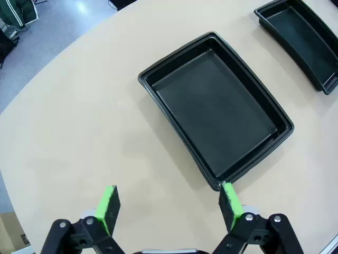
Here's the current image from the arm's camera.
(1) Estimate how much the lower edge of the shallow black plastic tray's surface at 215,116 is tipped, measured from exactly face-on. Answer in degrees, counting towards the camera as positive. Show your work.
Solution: Normal (right, down, forward): (-0.12, -0.19, -0.97)
Result: 14
